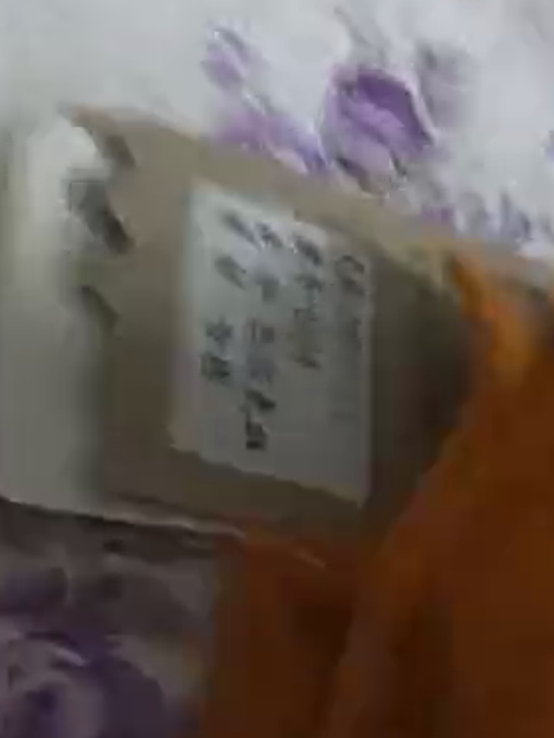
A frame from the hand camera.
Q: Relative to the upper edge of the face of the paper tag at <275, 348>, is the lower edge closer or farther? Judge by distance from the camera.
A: closer
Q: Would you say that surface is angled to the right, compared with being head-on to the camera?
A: yes
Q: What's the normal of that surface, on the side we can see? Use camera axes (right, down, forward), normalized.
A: x=0.44, y=-0.43, z=-0.79
